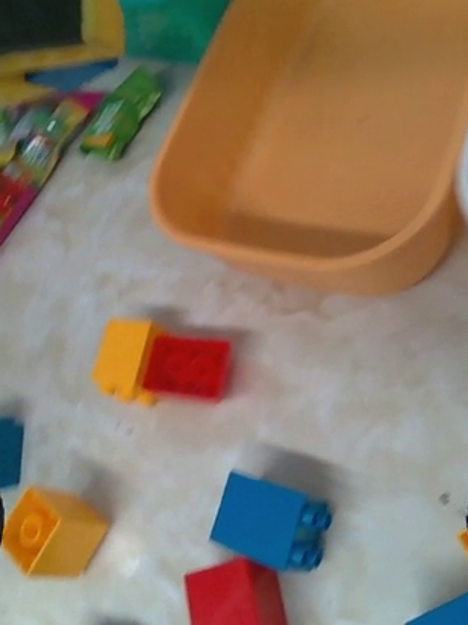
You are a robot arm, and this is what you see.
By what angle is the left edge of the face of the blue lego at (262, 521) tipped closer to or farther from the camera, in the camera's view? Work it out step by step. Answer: Normal (right, down, forward): [-0.46, -0.37, -0.81]
Result: farther from the camera by 25 degrees
